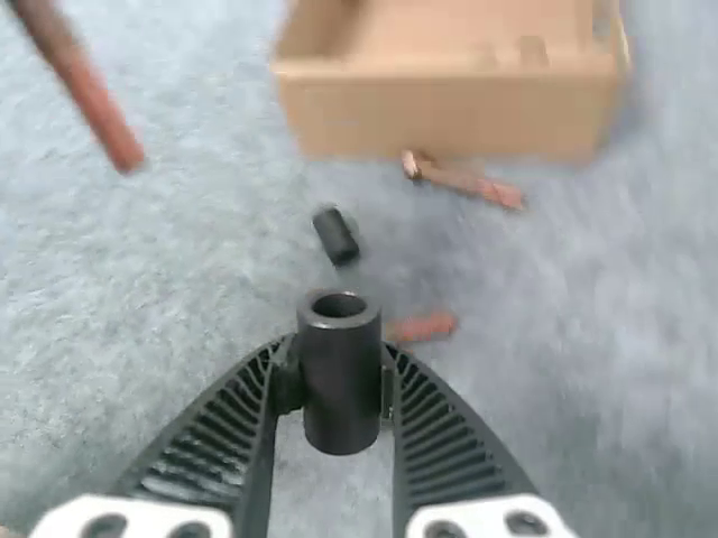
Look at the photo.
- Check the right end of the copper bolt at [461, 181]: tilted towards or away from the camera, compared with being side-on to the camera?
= towards
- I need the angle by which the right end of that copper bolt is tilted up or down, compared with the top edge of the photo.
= 17 deg down
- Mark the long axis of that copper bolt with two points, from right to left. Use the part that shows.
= [525, 201] and [399, 161]
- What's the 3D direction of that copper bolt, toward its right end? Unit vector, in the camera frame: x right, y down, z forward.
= [0.89, 0.34, -0.28]
